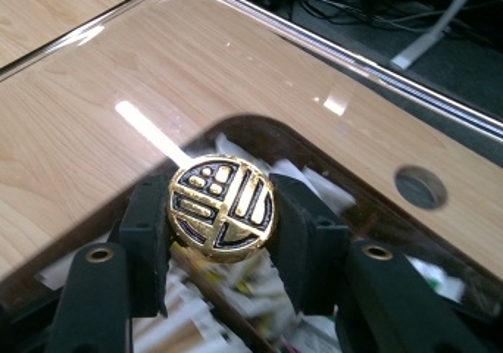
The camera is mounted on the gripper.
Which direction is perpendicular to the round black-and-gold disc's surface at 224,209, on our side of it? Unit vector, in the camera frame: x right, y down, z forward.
(0.16, -0.40, -0.90)
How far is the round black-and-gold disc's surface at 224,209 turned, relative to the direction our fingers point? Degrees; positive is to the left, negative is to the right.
2
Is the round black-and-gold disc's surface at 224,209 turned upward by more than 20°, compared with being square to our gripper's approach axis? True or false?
true
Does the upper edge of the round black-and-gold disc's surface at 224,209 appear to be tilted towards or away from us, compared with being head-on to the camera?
away
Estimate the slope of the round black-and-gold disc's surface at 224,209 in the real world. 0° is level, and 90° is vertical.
10°
